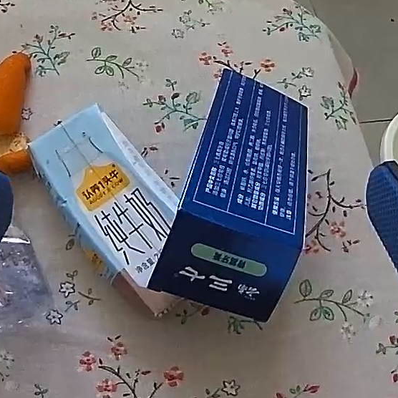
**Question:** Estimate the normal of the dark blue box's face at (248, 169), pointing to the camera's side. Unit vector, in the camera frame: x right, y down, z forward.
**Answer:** [0.29, -0.58, -0.76]

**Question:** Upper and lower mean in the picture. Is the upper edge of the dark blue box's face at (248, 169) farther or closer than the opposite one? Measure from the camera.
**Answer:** farther

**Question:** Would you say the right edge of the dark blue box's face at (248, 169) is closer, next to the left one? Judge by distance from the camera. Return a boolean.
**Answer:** false

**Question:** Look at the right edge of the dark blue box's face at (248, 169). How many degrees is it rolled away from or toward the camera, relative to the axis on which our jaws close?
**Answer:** 16° away from the camera

